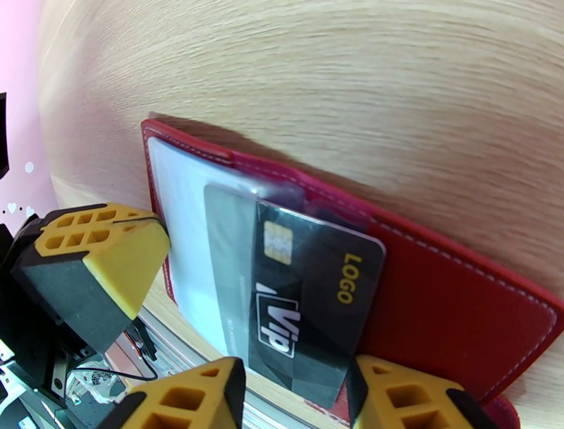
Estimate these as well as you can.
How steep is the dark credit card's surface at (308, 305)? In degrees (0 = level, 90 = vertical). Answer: 6°.
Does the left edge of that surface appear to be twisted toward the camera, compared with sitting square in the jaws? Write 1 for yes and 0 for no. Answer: 0
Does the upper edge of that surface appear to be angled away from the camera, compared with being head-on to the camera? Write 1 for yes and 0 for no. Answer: 0
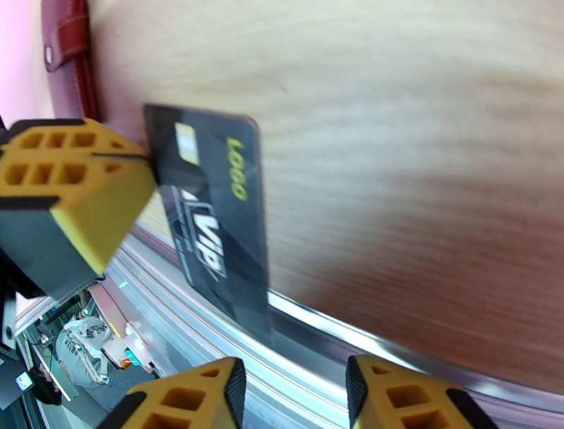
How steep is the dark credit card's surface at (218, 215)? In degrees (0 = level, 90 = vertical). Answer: 0°.
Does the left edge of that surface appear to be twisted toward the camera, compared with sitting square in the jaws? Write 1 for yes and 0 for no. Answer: 0
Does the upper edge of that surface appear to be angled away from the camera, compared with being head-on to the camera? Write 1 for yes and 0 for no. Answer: 0
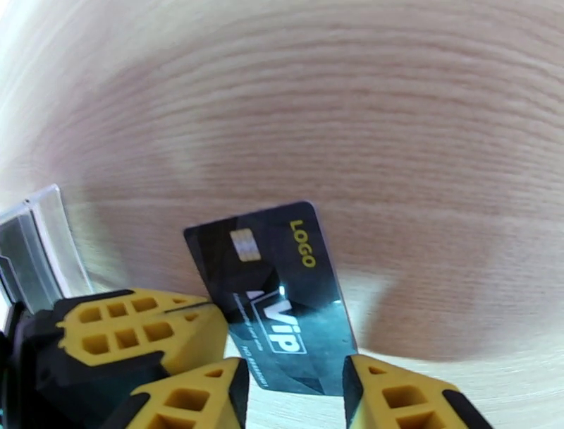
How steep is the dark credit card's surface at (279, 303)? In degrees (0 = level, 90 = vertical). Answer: 1°.
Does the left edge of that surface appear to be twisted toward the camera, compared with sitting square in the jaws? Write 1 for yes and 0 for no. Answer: 0
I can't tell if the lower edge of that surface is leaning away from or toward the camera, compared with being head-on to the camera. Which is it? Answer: Away from the camera.
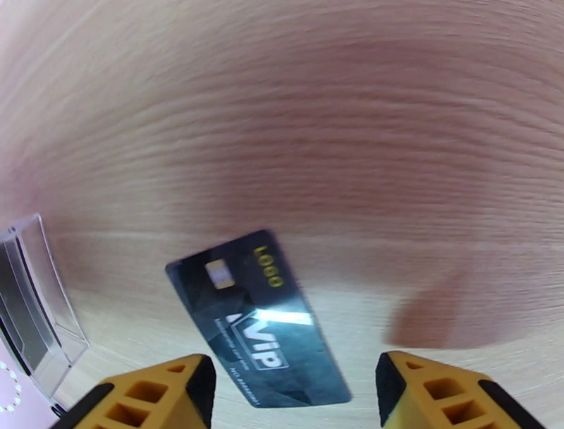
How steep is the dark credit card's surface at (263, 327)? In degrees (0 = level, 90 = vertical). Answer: 0°.
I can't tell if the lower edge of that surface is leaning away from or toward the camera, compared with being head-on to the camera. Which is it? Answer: Away from the camera.
